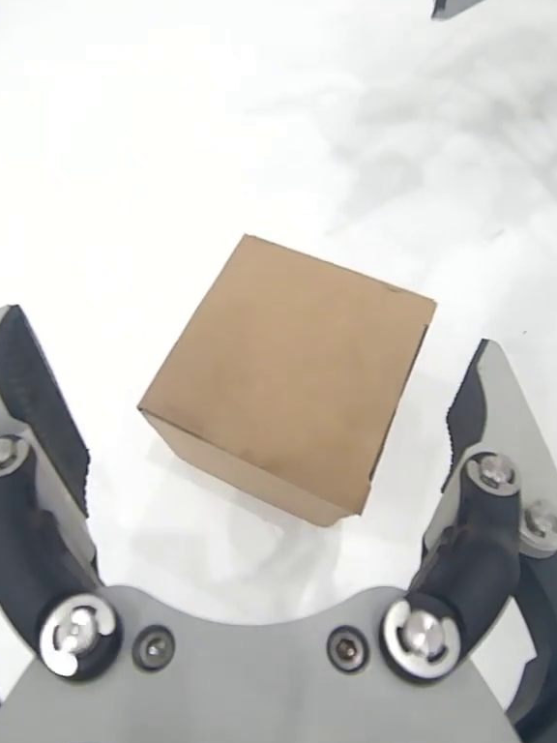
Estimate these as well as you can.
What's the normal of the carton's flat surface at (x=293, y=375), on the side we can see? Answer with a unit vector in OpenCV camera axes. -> (-0.01, -0.34, -0.94)
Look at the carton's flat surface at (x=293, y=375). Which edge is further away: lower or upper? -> Upper
